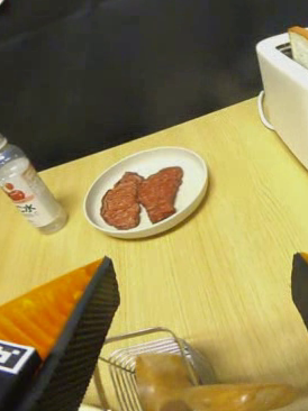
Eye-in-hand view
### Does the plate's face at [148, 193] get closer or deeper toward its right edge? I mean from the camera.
Closer.

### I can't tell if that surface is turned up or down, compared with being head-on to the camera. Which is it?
Up.

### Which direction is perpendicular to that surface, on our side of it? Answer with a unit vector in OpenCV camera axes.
x=-0.42, y=-0.63, z=-0.65

